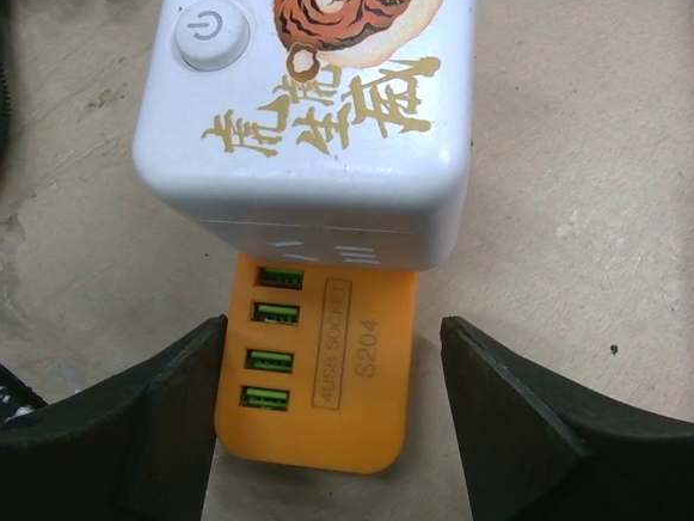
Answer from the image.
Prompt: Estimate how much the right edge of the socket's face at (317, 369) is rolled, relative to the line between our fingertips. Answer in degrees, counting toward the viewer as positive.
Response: 4

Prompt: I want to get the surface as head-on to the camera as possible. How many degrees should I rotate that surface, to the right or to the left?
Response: turn it right by 7°

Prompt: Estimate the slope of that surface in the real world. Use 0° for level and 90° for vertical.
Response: 4°

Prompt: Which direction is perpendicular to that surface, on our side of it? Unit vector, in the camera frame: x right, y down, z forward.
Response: (-0.07, -0.14, -0.99)

